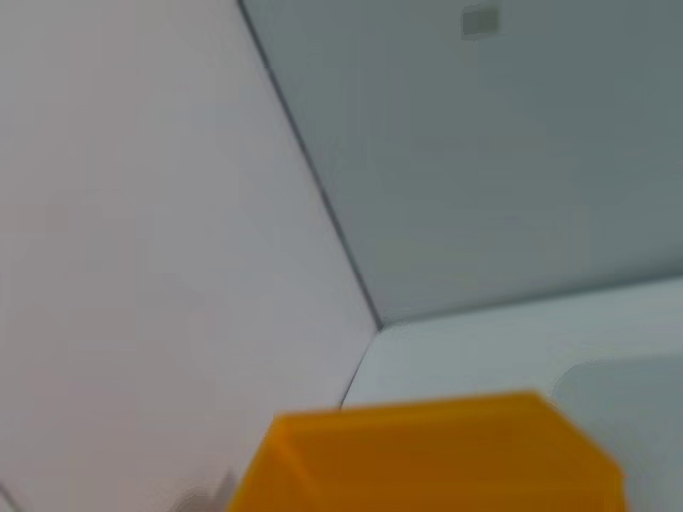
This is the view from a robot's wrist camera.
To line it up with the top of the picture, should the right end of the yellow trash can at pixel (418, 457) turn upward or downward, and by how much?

turn it 2° downward

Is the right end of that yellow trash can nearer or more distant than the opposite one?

nearer

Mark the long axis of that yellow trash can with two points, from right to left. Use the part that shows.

(619, 449) and (230, 465)

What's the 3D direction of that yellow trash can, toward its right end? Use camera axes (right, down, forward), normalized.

x=0.89, y=-0.17, z=-0.42

